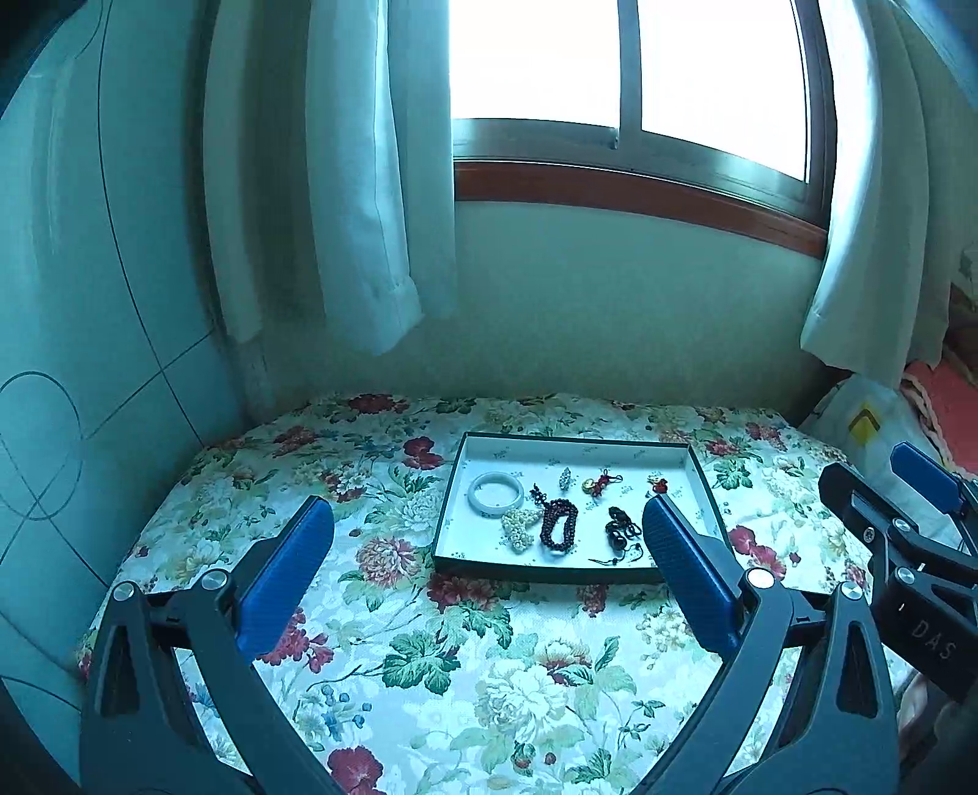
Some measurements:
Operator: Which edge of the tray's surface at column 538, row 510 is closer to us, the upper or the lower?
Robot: the lower edge
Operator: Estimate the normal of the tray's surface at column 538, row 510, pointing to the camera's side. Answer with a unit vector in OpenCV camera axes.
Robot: [0.00, -0.85, -0.53]
